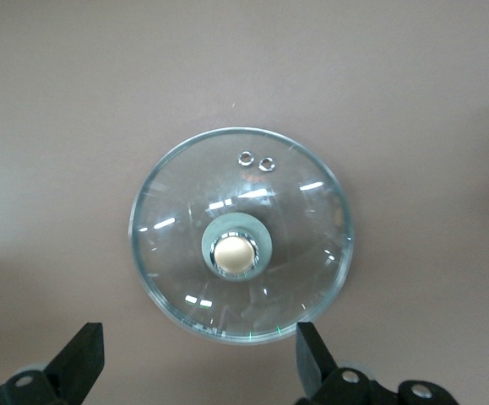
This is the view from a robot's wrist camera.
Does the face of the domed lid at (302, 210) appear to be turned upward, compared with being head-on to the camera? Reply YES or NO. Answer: NO
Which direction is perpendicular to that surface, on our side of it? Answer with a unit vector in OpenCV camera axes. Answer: x=-0.03, y=0.14, z=-0.99
